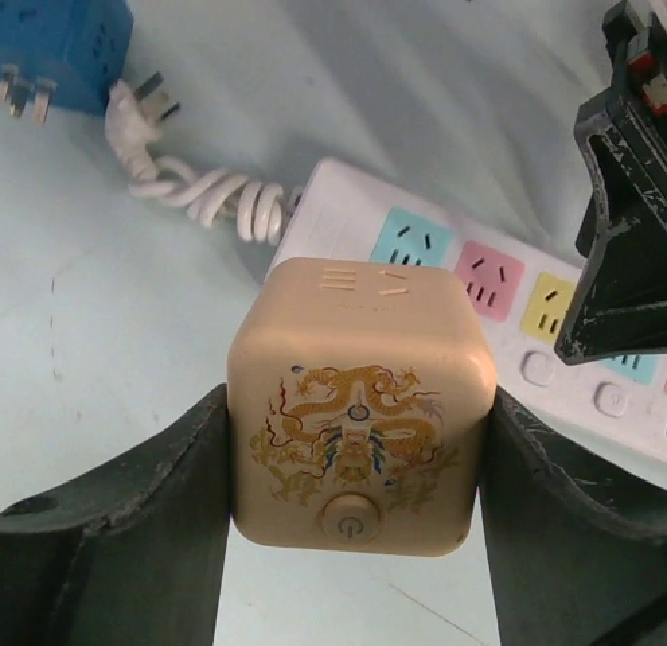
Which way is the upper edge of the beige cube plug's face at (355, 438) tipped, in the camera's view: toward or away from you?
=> toward
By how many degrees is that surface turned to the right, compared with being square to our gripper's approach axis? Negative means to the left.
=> -1
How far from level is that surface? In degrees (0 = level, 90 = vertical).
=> 24°
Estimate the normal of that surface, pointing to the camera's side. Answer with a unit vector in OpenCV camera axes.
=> x=-0.08, y=0.29, z=-0.95
